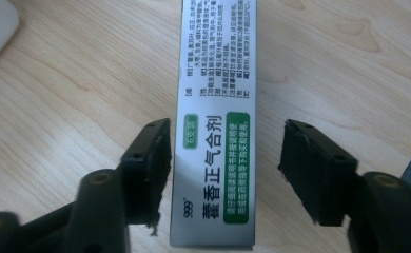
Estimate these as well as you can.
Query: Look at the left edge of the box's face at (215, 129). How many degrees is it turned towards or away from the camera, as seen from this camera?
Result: 3 degrees towards the camera.
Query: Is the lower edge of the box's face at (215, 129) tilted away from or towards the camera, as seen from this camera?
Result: Towards the camera.
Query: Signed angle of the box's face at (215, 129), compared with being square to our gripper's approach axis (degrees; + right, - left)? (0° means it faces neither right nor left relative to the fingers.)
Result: -1
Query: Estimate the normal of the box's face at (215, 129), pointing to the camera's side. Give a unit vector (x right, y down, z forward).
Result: x=0.00, y=-0.17, z=-0.99
